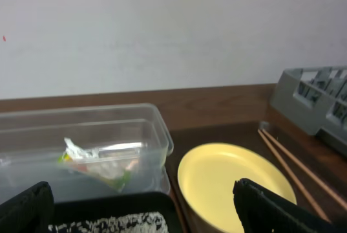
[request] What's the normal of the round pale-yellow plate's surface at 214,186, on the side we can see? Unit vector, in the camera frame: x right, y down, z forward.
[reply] [0.13, -0.80, -0.58]
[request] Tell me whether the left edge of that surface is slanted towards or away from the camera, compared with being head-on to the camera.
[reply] towards the camera
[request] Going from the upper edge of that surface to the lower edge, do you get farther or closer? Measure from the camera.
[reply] closer
